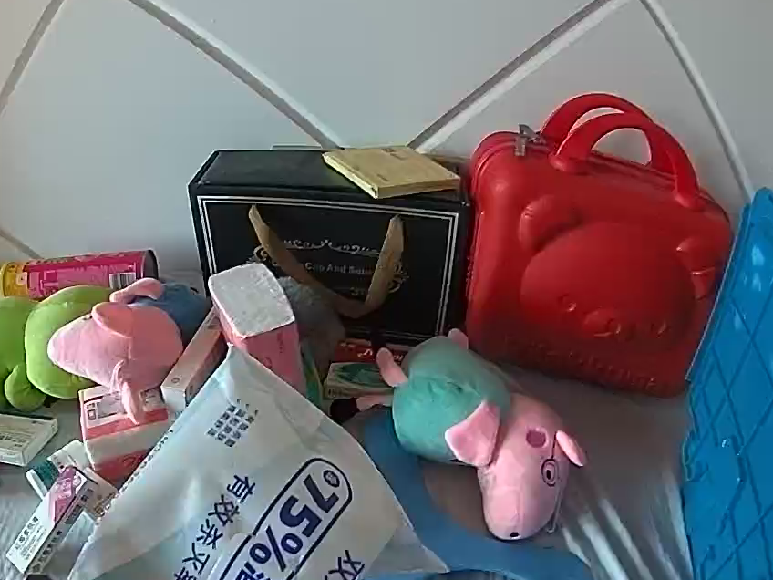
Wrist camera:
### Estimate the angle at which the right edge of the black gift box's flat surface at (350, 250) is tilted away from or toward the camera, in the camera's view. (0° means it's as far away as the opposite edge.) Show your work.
Normal (right, down, forward): [-0.05, 0.54, -0.84]
Result: Toward the camera by 6 deg

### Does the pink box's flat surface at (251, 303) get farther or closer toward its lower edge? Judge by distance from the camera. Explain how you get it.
Normal (right, down, forward): [0.01, -0.79, -0.62]
Result: Closer

